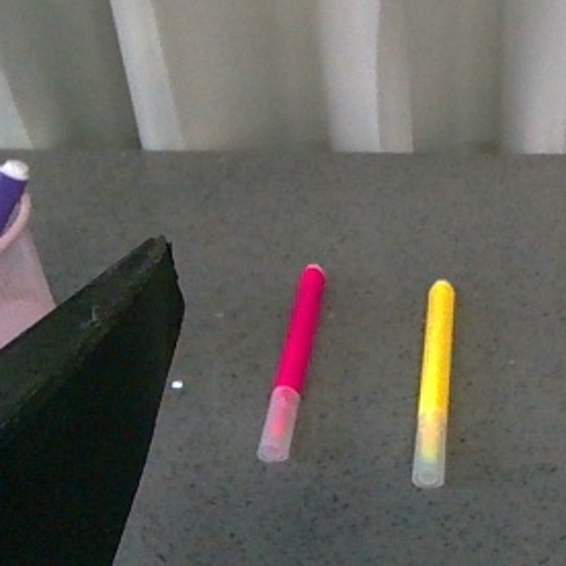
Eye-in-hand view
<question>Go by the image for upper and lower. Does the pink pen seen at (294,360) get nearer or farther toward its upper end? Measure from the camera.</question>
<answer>Farther.</answer>
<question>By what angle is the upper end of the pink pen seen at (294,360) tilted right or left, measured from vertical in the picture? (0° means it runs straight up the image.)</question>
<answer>13° right.</answer>
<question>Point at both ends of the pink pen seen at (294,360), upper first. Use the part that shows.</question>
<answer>(317,265) and (270,463)</answer>
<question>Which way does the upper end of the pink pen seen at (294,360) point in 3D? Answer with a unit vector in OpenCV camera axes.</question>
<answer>(0.18, -0.70, 0.69)</answer>
